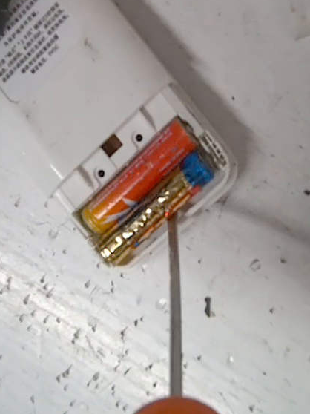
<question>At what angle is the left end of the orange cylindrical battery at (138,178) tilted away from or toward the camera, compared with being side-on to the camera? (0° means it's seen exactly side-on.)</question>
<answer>away by 9°</answer>
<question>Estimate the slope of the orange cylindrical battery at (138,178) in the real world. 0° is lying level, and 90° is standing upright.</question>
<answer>2°</answer>
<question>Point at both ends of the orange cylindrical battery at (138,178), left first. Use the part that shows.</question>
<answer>(87,228) and (188,128)</answer>
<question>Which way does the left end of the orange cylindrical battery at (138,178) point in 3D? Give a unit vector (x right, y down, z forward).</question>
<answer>[-0.73, 0.66, 0.17]</answer>
